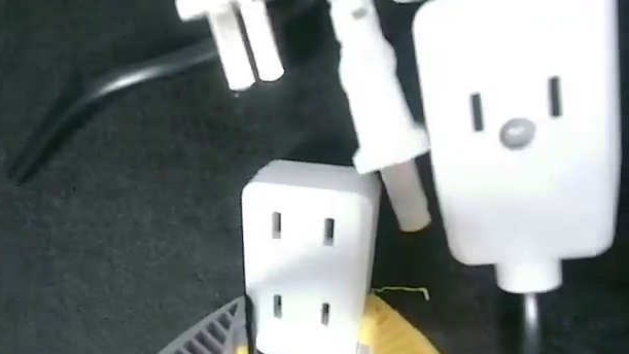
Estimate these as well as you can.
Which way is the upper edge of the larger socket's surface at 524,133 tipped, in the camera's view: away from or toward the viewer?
toward the viewer
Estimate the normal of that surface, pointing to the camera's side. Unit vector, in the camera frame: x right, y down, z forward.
(-0.29, 0.23, -0.93)
